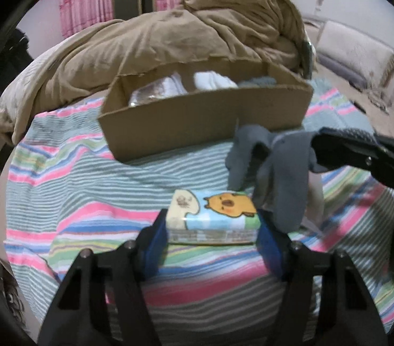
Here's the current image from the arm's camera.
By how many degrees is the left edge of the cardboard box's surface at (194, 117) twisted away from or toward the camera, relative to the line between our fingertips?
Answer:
toward by 17 degrees
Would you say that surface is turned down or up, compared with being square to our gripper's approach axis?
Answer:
down
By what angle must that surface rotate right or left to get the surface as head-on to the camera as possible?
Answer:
turn it left by 15 degrees
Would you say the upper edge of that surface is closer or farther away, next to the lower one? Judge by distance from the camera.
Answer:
closer
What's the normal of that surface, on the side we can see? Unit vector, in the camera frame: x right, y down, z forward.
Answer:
[0.24, 0.77, -0.59]
